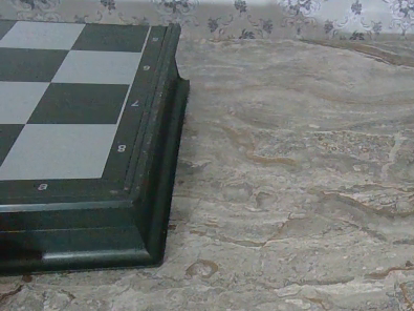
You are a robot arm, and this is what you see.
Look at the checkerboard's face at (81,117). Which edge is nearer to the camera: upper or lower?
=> lower
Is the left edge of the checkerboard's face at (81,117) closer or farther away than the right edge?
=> farther away
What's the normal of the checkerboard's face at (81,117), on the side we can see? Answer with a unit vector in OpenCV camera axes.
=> (-0.11, -0.80, -0.59)
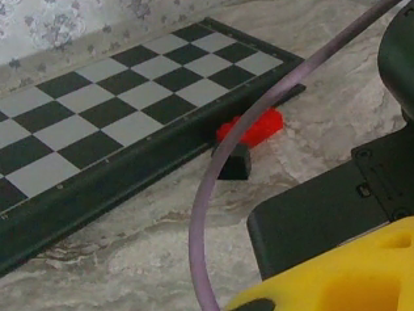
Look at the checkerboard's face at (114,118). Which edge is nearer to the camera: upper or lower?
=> lower
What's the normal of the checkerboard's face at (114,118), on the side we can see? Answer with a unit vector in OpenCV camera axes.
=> (-0.14, -0.76, -0.64)
